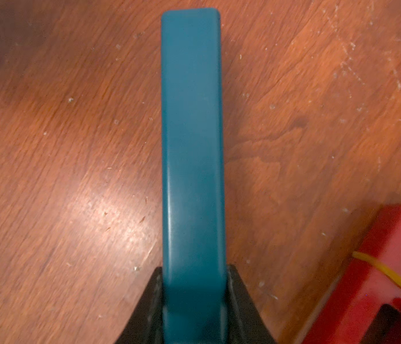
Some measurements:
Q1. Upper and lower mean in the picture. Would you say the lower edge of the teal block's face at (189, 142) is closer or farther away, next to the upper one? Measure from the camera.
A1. Closer.

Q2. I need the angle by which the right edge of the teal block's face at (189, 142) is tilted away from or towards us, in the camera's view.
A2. 5° towards.

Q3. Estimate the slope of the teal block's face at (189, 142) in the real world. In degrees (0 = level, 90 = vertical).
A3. 3°.

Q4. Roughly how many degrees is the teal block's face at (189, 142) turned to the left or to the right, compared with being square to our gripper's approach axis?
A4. 2° left.

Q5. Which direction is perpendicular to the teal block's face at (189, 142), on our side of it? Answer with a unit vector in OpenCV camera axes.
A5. (-0.03, -0.11, -0.99)

